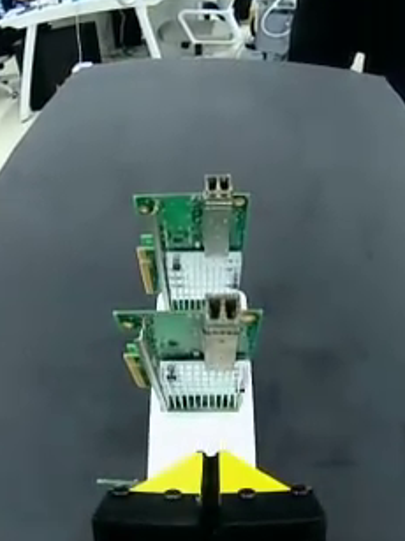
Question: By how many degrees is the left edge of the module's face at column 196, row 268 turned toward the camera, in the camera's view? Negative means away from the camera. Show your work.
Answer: Normal (right, down, forward): (-0.05, 0.72, -0.69)
Result: -5

